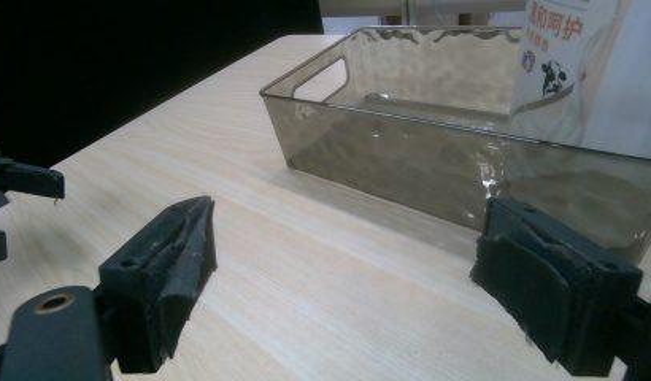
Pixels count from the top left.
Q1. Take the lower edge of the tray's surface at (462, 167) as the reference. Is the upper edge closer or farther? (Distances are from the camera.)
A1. closer

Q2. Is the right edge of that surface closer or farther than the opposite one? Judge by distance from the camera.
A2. closer

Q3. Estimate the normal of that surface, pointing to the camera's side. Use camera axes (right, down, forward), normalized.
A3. x=-0.60, y=0.64, z=-0.48

